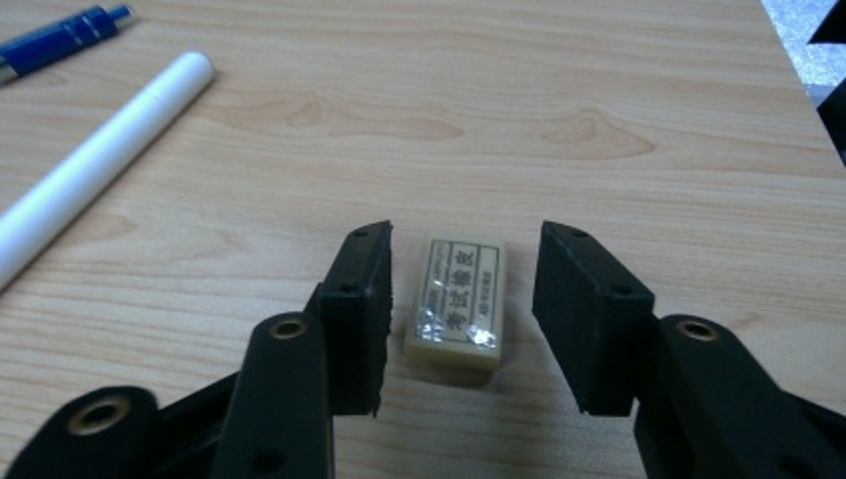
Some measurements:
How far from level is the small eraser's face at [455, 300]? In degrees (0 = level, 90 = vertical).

2 degrees.

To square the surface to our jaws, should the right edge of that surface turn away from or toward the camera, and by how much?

Turn it 2 degrees away from the camera.

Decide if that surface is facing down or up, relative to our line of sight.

Up.

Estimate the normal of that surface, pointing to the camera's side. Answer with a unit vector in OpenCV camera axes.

[-0.03, -0.55, -0.84]

